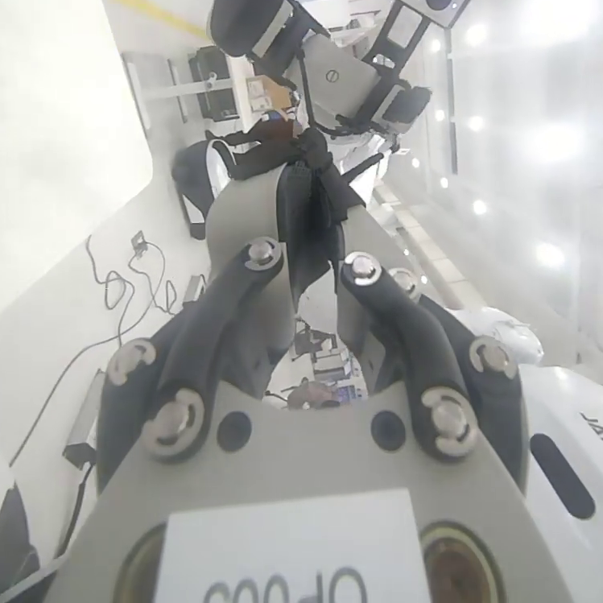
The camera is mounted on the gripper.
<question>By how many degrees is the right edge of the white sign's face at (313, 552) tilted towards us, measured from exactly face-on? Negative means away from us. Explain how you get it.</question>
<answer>Normal (right, down, forward): (-0.03, -0.66, -0.75)
Result: 1</answer>
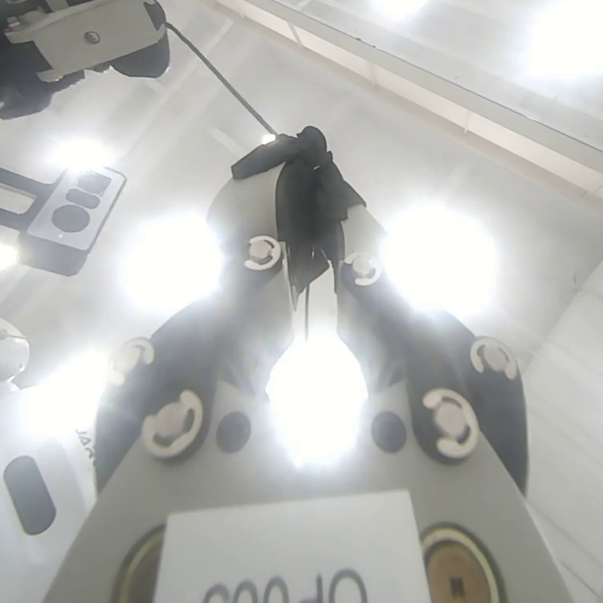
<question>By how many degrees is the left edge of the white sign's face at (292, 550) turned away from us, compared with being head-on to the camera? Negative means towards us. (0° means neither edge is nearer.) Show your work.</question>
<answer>Normal (right, down, forward): (-0.06, -0.52, -0.85)
Result: 4</answer>
